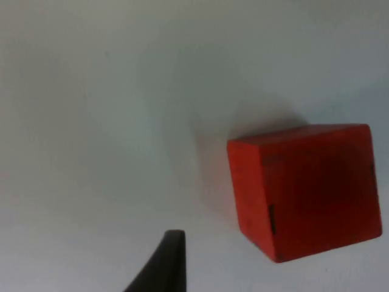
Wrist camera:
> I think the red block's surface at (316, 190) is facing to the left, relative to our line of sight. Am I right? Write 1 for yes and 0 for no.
0
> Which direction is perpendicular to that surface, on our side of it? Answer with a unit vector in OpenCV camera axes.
(0.14, 0.02, -0.99)
